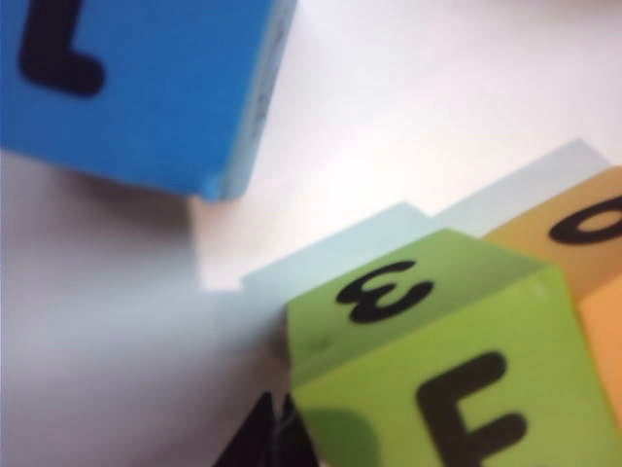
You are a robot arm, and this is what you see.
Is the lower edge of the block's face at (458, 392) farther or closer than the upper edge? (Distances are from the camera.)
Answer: farther
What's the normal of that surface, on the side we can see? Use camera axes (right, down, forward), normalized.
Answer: (0.03, 0.14, -0.99)
